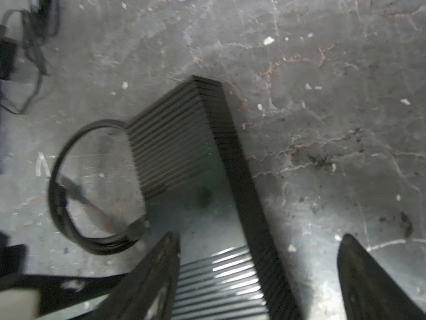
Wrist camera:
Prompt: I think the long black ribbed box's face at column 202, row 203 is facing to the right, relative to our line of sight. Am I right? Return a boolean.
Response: False

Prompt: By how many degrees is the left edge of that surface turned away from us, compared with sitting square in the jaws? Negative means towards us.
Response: 26

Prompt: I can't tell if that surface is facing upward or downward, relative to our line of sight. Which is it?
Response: Down.

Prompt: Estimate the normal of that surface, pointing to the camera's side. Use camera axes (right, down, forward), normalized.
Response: [-0.59, 0.10, -0.80]

